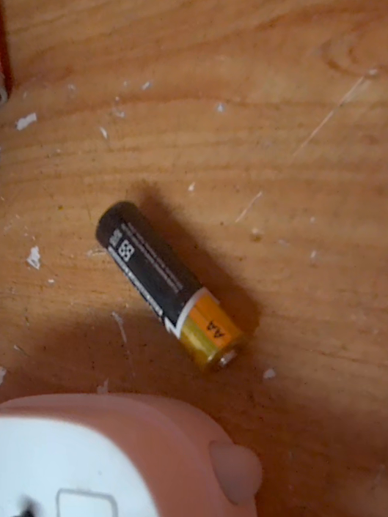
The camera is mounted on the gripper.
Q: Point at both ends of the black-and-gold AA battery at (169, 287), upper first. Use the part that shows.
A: (105, 212) and (231, 360)
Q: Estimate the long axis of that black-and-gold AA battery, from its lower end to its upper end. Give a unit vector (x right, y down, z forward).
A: x=-0.62, y=-0.64, z=0.45
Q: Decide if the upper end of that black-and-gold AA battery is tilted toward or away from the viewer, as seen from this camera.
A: away
